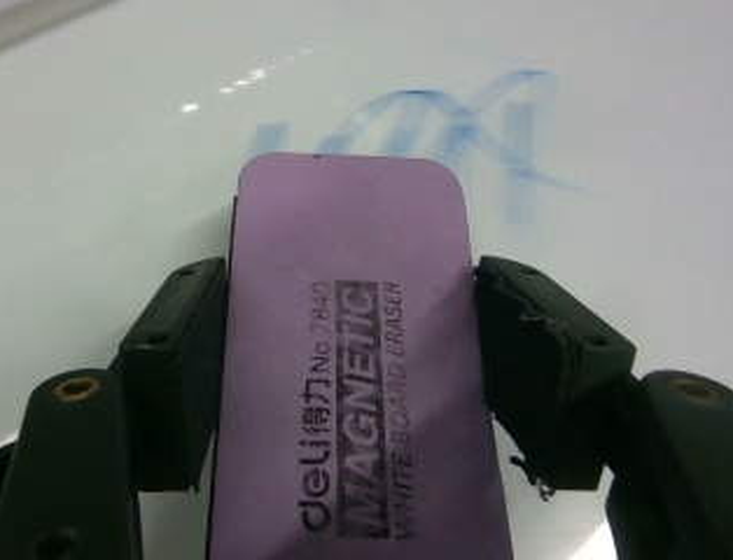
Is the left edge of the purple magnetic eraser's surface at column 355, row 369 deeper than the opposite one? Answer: no
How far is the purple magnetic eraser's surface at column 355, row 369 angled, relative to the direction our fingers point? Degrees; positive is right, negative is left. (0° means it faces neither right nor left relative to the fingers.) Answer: 4
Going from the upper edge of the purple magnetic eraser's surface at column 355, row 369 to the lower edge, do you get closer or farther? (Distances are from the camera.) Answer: closer
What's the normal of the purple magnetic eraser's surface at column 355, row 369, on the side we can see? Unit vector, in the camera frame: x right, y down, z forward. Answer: (0.16, -0.44, -0.88)
